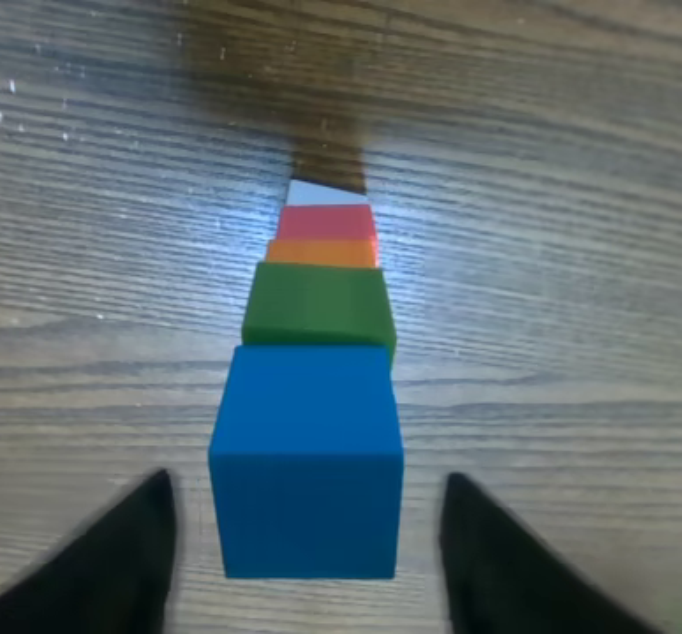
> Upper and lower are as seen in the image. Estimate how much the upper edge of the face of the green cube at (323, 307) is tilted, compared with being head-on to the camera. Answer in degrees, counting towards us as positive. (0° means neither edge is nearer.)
-59
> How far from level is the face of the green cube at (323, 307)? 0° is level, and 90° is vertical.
86°
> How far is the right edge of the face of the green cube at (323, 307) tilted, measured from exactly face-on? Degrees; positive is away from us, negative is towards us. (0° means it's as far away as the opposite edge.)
1
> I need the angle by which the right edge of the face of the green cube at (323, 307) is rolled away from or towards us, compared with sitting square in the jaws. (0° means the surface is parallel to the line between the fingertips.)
1° towards us
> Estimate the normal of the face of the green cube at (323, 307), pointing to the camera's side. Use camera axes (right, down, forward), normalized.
(0.02, -0.85, -0.53)
